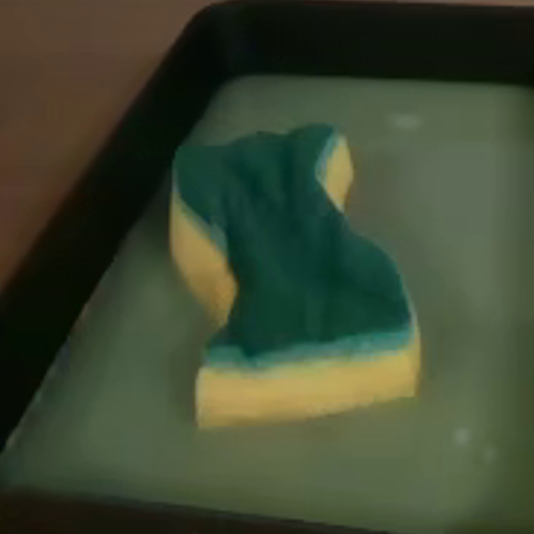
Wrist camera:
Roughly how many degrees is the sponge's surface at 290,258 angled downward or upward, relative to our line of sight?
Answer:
Upward by 47 deg
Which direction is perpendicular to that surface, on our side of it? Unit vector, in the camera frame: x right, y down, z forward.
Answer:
(-0.10, -0.73, -0.68)
